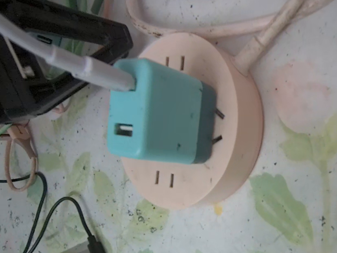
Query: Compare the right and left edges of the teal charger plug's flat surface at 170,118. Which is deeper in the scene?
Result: Right
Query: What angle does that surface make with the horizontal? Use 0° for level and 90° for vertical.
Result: 80 degrees
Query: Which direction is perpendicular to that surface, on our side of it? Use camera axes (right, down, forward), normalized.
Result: (0.54, 0.05, -0.84)
